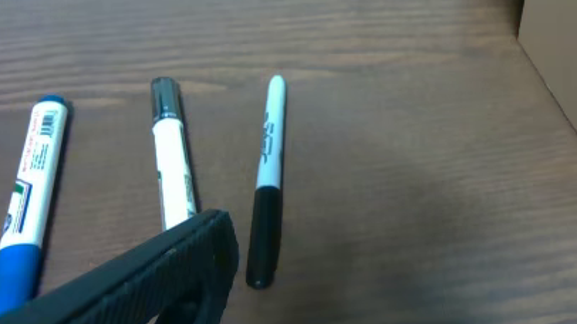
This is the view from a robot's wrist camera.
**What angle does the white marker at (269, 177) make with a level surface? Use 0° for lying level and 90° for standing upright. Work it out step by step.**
Ends: lower (262, 287); upper (277, 75)
Axis, upper to lower (right, down, forward): [-0.01, 0.85, -0.53]
Up: [-0.20, -0.57, -0.80]
Result: 4°

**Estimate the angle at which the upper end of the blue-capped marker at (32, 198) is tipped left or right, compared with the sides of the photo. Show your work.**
Ends: upper (50, 95); lower (9, 314)
Result: Right by 10°

